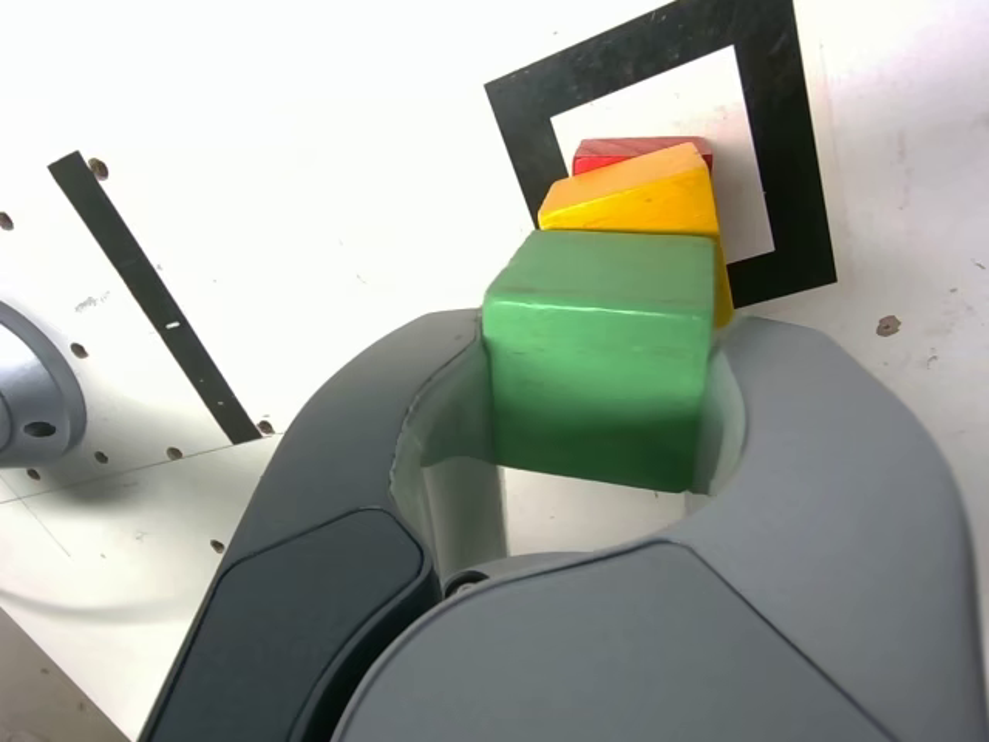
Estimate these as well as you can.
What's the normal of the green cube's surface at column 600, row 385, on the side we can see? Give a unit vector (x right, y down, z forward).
[-0.29, 0.42, -0.86]

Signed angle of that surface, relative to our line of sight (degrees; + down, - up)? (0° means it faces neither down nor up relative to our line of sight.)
26

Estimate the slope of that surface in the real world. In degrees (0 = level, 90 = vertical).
7 deg

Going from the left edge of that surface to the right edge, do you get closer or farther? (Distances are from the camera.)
closer

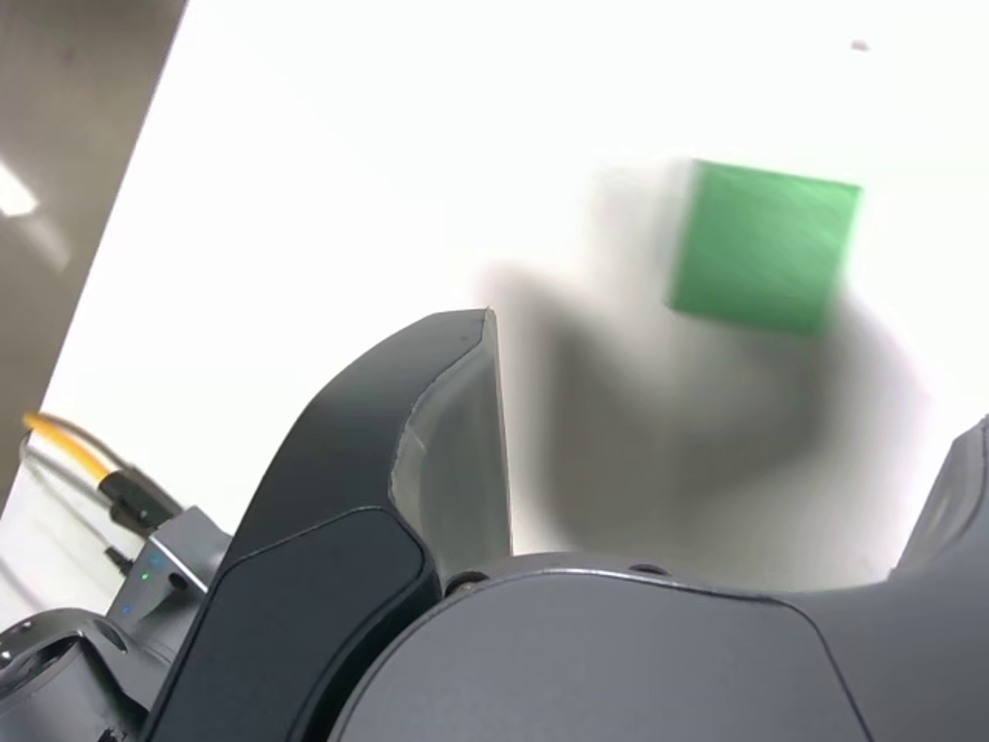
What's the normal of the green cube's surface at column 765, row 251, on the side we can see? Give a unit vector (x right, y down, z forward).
[-0.33, 0.30, -0.90]

